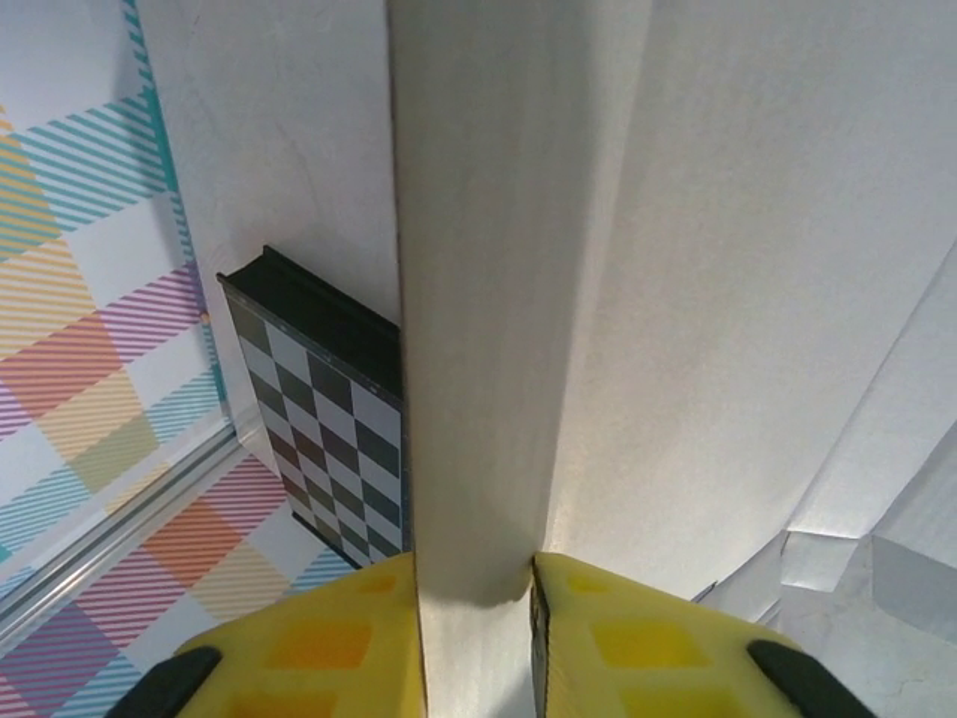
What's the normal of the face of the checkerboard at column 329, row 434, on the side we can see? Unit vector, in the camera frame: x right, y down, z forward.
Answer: x=-0.58, y=0.57, z=-0.58
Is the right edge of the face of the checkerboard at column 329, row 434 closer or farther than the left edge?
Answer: closer
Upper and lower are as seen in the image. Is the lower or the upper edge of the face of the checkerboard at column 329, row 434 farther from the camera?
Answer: the lower edge
